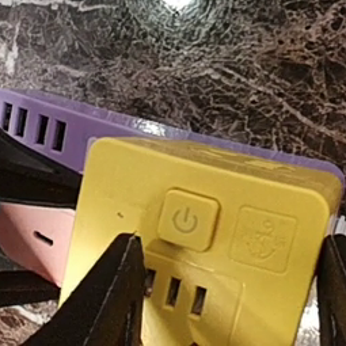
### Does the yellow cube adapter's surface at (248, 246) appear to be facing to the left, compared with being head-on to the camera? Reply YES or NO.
YES

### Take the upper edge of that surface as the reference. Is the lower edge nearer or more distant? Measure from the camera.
More distant.

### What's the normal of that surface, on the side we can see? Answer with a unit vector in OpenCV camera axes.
[-0.40, 0.11, -0.91]

